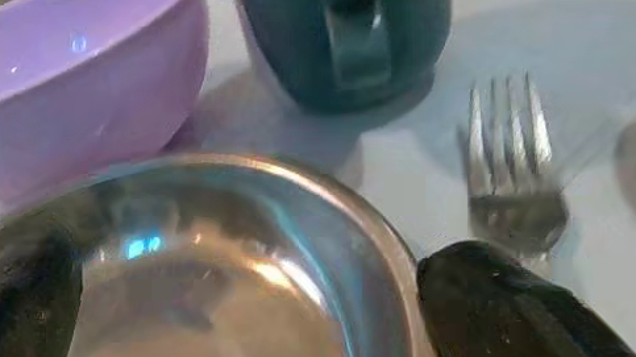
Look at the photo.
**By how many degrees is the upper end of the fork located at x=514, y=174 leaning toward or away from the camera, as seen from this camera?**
52° away

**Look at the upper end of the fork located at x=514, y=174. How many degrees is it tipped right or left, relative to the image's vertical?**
4° left

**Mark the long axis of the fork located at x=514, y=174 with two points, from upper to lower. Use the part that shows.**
x=507, y=76 and x=522, y=271

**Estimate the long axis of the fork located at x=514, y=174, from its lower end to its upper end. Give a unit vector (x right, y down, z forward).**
[0.18, -0.63, 0.75]

